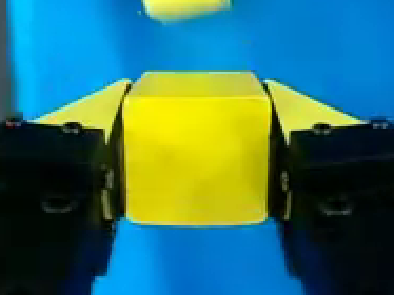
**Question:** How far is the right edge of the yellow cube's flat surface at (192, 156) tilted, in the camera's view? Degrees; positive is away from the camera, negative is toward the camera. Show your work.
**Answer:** Normal (right, down, forward): x=-0.06, y=0.30, z=-0.95
Result: -4

